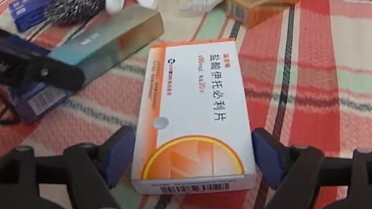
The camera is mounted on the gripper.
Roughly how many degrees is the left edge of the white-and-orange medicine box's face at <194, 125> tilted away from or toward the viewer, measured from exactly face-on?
8 degrees away
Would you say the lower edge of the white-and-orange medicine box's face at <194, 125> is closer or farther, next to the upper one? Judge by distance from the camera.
closer
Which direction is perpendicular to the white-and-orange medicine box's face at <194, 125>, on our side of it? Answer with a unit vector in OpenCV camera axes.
x=-0.13, y=-0.63, z=-0.77
